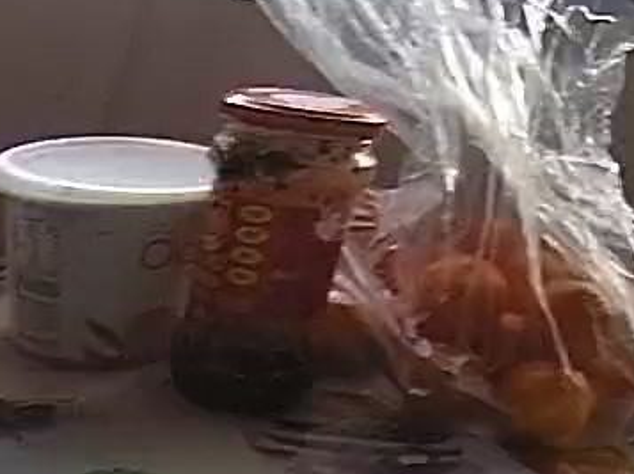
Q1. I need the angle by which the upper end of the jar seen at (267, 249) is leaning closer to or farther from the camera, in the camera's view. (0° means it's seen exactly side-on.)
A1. 16° closer

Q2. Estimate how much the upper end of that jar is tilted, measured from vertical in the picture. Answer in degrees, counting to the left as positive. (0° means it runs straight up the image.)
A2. -15

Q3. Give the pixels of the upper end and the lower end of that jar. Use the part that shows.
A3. (315, 92) and (227, 411)

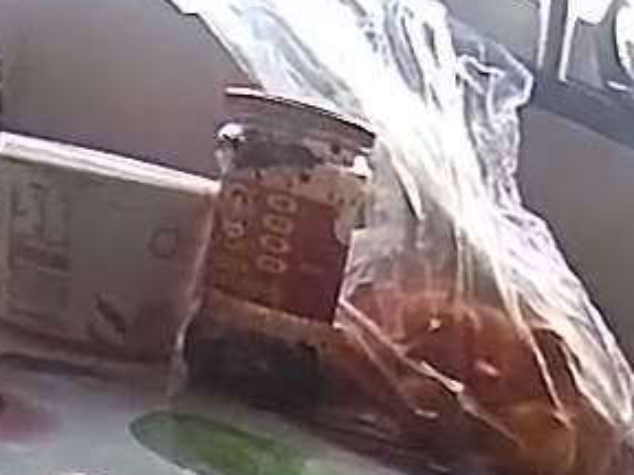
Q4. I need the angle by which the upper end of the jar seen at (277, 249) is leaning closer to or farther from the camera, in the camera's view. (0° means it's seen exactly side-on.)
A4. 5° closer

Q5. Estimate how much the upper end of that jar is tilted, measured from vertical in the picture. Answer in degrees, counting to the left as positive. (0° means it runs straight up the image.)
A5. -9

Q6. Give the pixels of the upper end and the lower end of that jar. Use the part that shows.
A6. (298, 98) and (250, 400)

